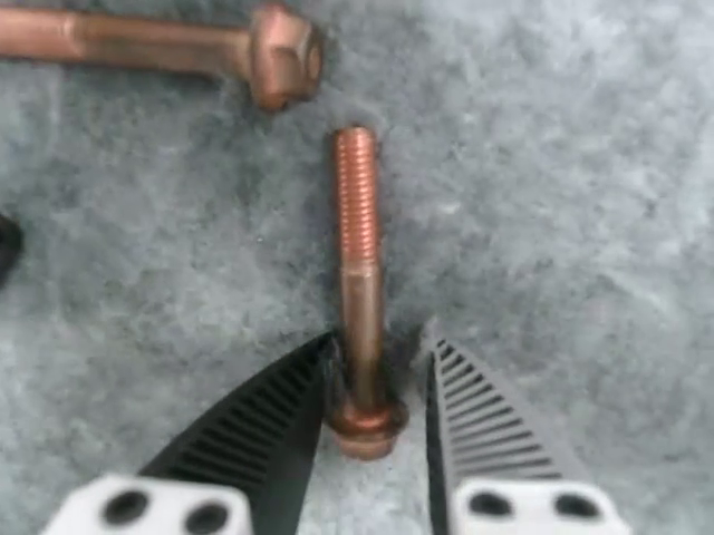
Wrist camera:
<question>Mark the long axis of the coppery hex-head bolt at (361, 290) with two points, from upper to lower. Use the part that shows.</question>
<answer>(354, 127) and (369, 459)</answer>
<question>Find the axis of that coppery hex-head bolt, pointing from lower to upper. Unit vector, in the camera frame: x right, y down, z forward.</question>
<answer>(-0.05, -0.97, -0.23)</answer>
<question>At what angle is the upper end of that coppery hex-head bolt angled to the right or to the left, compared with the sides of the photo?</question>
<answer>Left by 3 deg</answer>
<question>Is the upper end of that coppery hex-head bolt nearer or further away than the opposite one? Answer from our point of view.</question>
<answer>Nearer</answer>
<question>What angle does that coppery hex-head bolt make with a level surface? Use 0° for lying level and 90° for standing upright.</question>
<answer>6 deg</answer>
